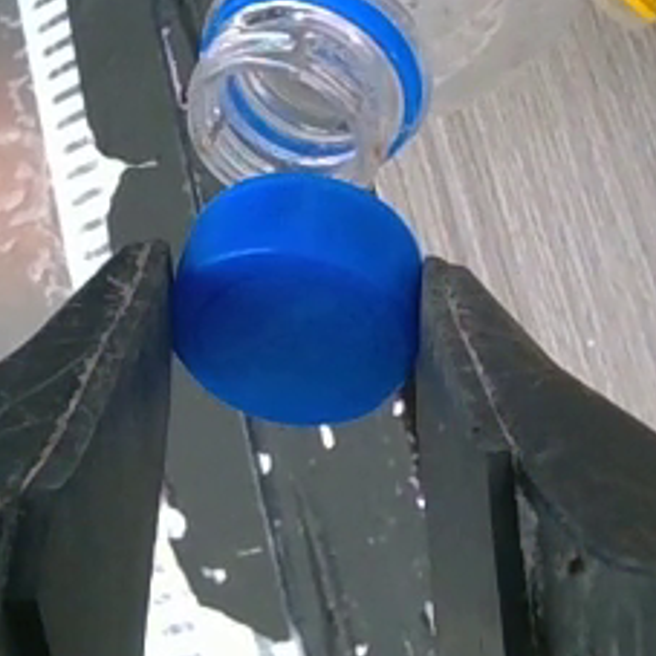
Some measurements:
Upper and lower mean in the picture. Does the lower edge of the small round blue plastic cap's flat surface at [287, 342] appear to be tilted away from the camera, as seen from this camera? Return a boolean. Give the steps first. Normal (right, down, forward): x=-0.06, y=0.68, z=-0.73
Result: true
